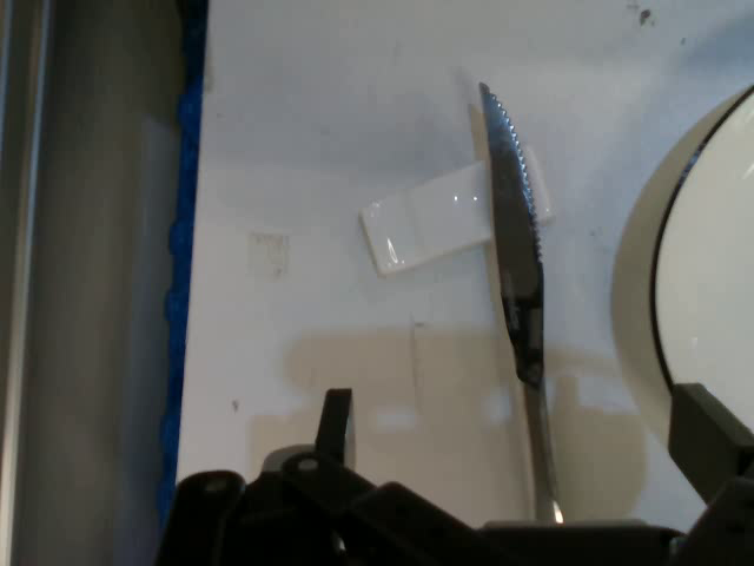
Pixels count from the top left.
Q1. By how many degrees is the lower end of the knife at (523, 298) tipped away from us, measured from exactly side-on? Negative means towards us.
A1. 9

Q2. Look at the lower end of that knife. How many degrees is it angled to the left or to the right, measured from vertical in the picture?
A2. 6 degrees right

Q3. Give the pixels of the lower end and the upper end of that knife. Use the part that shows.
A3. (549, 523) and (500, 80)

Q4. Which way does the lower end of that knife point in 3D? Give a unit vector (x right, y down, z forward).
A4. x=0.13, y=0.99, z=0.10

